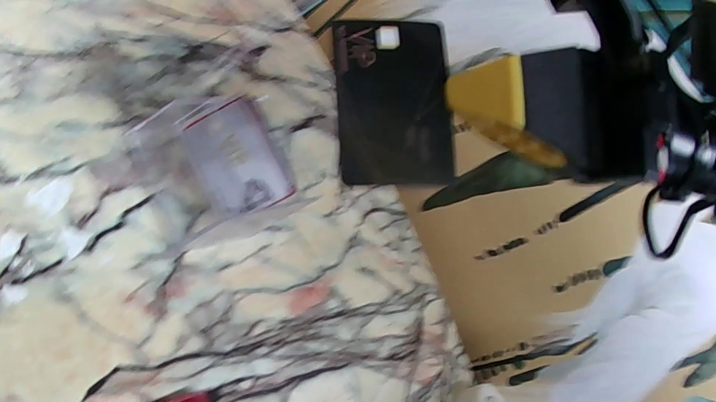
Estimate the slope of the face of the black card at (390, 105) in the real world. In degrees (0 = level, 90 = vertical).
61°

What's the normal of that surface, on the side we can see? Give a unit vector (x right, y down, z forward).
x=0.04, y=-0.06, z=-1.00

